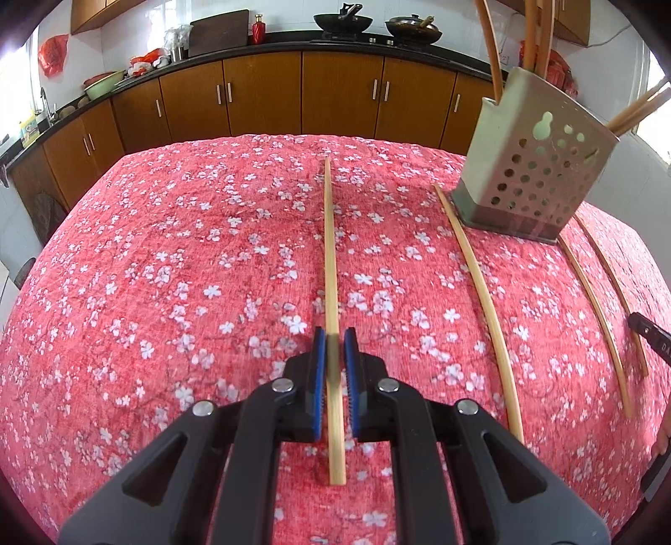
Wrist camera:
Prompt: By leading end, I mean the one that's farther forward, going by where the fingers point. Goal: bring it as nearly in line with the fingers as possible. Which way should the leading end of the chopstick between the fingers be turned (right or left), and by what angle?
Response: turn it 2 degrees right

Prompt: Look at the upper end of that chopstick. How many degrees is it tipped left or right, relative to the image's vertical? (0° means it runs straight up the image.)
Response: 2 degrees left

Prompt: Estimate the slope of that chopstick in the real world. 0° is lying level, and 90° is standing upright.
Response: 0 degrees

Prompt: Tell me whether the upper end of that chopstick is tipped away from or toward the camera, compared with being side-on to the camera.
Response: away from the camera

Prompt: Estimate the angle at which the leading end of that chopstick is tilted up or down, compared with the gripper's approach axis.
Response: 36 degrees up

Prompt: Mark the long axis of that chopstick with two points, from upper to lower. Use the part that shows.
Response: [327, 157] and [337, 485]

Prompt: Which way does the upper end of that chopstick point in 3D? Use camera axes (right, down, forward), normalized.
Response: x=-0.04, y=-0.78, z=0.62

